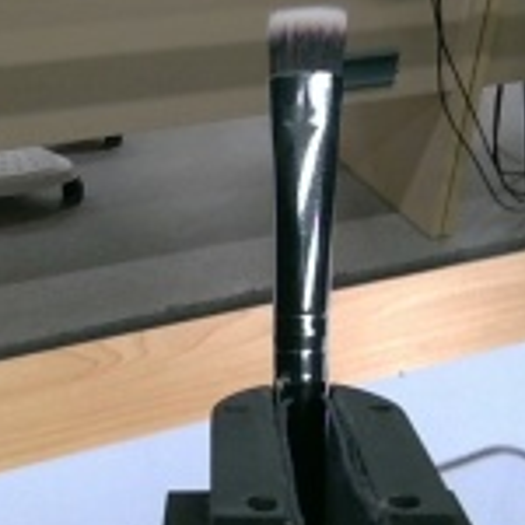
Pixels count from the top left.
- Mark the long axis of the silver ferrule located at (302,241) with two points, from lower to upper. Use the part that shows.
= (300,397) and (305,72)
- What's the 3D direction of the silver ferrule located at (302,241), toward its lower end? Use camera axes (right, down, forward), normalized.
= [-0.01, 0.99, -0.15]
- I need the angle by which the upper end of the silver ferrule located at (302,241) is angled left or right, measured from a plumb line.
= left by 4°
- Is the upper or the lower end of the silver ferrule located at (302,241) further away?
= the upper end
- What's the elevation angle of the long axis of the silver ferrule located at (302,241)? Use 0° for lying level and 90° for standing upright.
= 51°
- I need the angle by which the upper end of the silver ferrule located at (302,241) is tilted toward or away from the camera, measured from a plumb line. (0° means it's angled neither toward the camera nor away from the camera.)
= away from the camera by 39°
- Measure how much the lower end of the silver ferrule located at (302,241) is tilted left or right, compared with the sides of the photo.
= left by 1°
